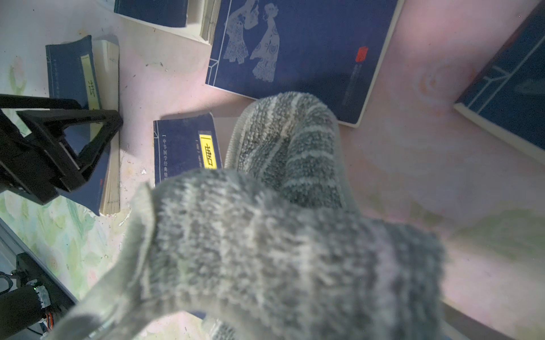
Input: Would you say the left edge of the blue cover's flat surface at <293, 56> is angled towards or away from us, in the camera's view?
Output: away
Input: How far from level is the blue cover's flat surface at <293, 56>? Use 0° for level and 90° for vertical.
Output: 2°
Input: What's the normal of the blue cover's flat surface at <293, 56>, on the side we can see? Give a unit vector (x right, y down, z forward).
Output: (-0.38, 0.13, -0.92)
